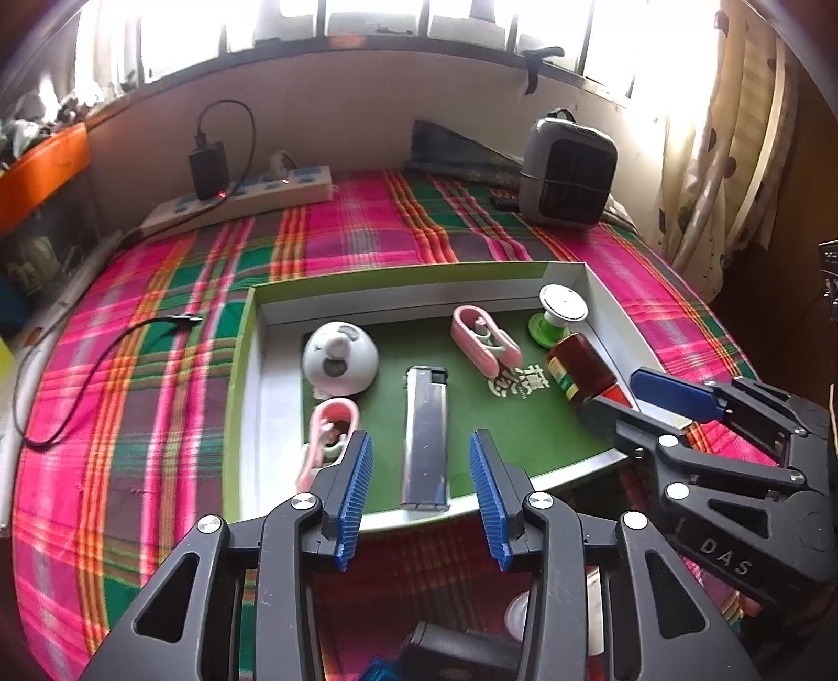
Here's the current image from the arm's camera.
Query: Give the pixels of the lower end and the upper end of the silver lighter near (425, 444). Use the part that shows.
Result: (423, 522) and (427, 365)
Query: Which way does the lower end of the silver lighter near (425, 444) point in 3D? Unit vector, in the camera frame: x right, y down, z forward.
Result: x=-0.04, y=0.74, z=-0.67
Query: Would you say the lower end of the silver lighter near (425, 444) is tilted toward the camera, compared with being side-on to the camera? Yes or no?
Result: yes
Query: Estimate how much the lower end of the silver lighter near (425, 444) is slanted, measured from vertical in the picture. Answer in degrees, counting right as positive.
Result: -2
